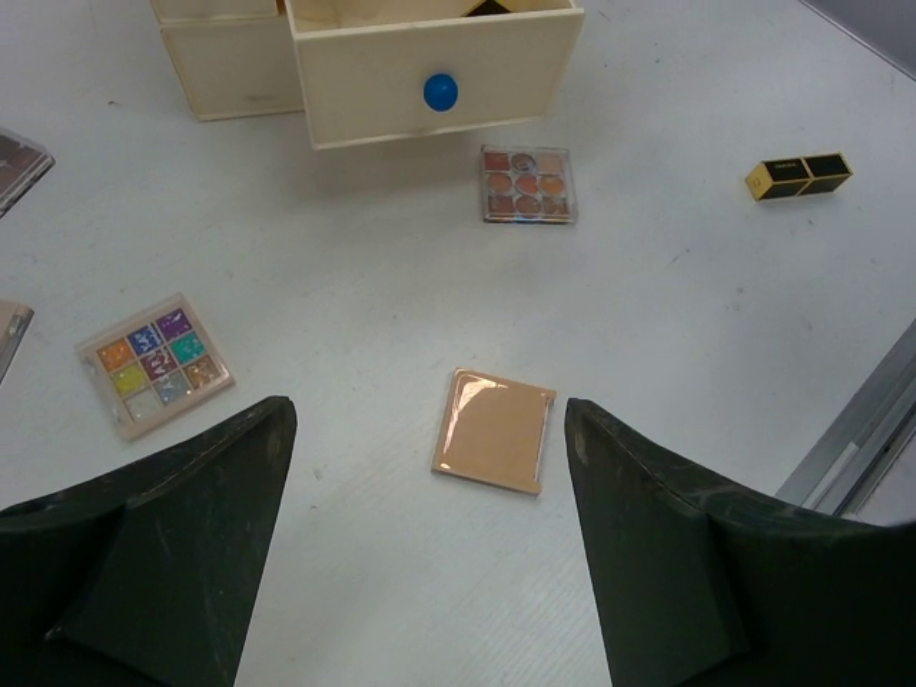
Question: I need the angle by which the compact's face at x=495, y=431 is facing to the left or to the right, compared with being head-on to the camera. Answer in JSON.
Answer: {"direction": "right", "degrees": 10}

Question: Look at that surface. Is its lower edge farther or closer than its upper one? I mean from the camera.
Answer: Closer.

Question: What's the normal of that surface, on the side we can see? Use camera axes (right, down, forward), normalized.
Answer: x=0.11, y=-0.40, z=-0.91

